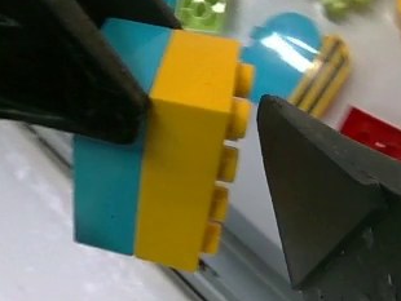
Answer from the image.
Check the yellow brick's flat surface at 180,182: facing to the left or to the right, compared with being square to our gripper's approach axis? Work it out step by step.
Normal (right, down, forward): [-0.12, 0.60, -0.79]
Fingers: [-0.07, -0.88, 0.47]
Result: To the left.
